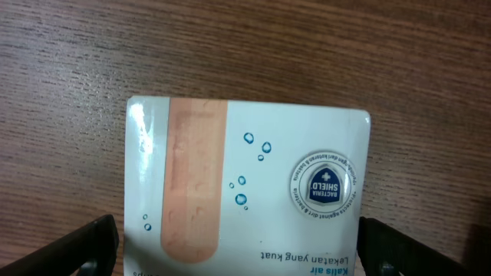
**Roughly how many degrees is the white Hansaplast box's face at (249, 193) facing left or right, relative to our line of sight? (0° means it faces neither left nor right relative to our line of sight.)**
0°

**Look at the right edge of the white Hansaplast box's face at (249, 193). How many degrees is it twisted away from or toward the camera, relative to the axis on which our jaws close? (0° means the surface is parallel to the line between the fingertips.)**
toward by 2°

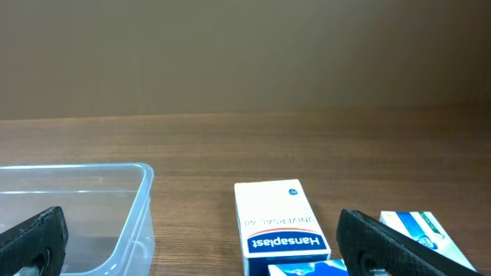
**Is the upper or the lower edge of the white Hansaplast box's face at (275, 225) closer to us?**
lower

